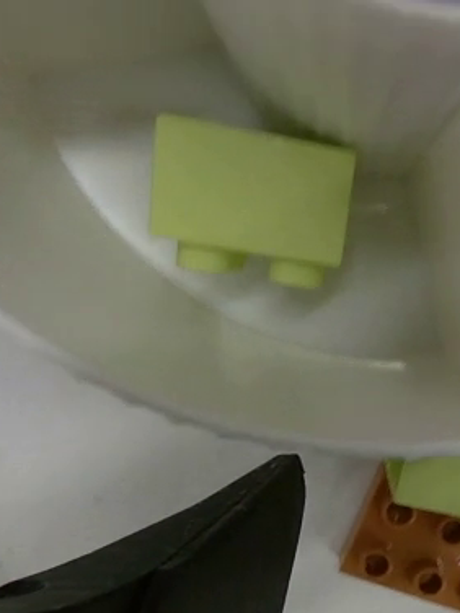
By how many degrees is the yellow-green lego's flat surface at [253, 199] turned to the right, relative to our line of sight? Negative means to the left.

-6

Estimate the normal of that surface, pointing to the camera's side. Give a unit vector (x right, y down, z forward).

x=-0.15, y=0.07, z=-0.99

